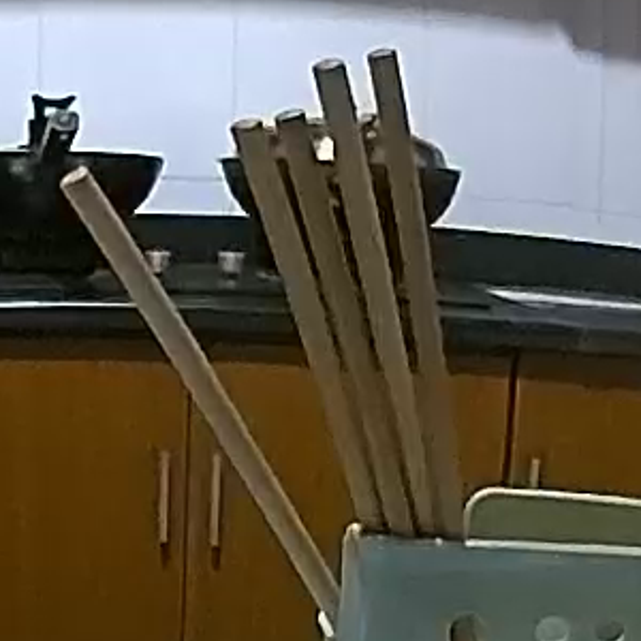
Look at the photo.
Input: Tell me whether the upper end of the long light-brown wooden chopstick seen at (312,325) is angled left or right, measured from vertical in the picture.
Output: Left.
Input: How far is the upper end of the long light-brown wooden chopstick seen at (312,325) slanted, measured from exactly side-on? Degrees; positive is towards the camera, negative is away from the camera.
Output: 26
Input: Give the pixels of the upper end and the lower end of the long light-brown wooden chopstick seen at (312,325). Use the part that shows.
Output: (243,120) and (377,532)
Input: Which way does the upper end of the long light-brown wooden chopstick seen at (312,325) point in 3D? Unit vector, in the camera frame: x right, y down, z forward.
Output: x=-0.26, y=-0.87, z=-0.42
